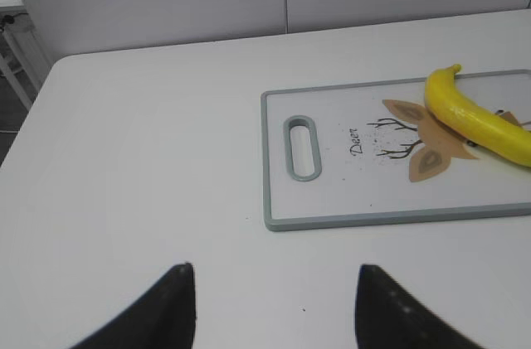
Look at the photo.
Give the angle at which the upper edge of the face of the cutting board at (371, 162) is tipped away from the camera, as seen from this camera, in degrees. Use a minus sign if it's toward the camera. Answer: 44
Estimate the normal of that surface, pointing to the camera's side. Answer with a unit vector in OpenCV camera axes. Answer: x=-0.08, y=-0.67, z=-0.74
